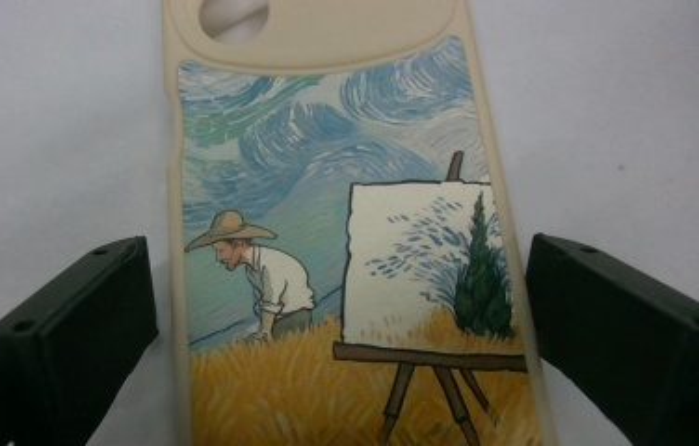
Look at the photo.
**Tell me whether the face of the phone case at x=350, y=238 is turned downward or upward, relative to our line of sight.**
Up

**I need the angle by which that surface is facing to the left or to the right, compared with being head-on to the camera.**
6° right

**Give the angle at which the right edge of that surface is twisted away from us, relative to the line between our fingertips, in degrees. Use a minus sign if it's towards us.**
0

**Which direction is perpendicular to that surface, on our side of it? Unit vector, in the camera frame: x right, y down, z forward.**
[0.10, -0.22, -0.97]

